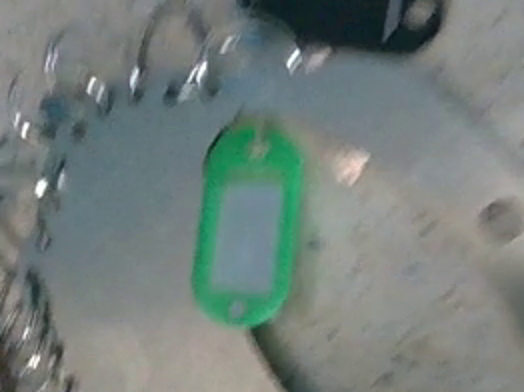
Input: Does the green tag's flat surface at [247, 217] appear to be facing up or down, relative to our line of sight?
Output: up
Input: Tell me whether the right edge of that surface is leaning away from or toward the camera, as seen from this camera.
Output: toward the camera
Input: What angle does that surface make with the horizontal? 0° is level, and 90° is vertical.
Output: 12 degrees
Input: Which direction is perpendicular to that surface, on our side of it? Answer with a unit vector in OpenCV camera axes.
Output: [-0.23, -0.26, -0.94]
